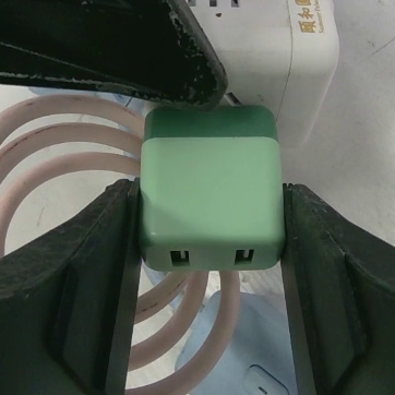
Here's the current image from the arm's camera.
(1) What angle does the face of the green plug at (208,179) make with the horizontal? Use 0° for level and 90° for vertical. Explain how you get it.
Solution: Normal (right, down, forward): (-0.04, -0.37, -0.93)
Up: (-0.49, -0.20, -0.85)
Result: 28 degrees
